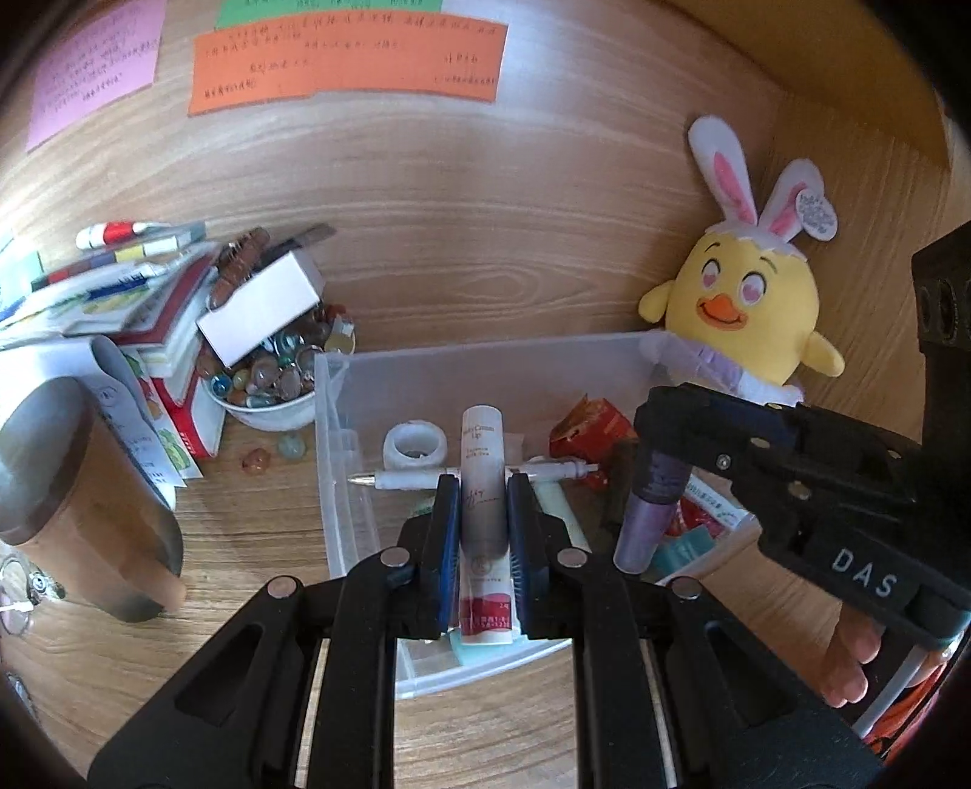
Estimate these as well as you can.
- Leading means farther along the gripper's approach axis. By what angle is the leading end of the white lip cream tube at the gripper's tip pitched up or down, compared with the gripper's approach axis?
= up by 39°
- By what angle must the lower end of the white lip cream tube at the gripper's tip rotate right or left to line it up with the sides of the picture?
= turn it left by 1°
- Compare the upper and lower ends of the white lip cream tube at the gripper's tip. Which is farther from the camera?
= upper
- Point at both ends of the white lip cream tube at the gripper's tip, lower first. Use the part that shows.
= column 484, row 645 and column 481, row 405
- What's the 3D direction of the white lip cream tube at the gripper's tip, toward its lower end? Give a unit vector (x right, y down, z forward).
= [0.01, 0.82, -0.58]
